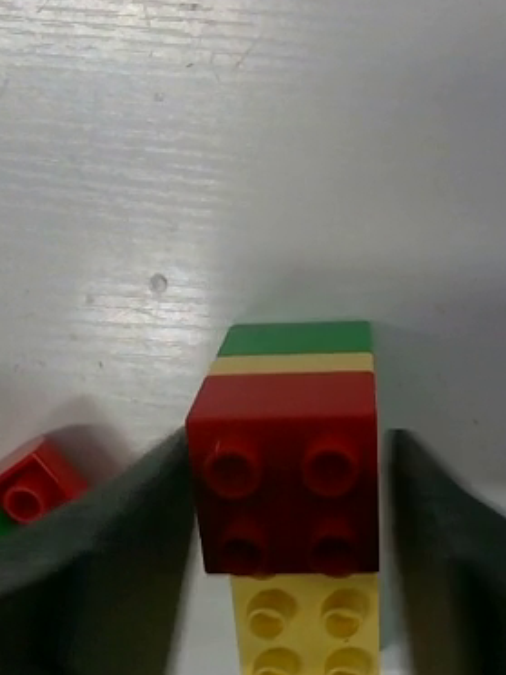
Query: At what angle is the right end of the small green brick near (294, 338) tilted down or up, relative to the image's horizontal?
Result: 3° up
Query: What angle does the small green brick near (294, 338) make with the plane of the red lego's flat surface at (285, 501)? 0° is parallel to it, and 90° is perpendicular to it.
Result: 2°
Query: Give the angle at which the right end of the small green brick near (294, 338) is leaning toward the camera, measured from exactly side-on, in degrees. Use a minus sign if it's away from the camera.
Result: 5
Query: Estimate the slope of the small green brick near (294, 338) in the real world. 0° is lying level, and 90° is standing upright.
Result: 1°
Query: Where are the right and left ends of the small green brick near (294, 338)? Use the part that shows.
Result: (371, 334) and (217, 342)
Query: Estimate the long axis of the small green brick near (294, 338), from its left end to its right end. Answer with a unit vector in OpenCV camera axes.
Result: [0.99, -0.05, -0.14]
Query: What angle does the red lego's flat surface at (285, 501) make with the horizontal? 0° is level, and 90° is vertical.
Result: 3°
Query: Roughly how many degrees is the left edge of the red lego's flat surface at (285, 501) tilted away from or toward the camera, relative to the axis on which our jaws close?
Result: 3° away
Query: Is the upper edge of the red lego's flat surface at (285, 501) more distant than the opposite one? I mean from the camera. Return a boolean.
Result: False
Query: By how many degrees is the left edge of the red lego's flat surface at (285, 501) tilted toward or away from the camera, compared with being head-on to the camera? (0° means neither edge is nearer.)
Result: 7° away
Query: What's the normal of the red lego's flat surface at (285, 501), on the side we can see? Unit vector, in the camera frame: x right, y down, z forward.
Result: [-0.15, 0.30, -0.94]
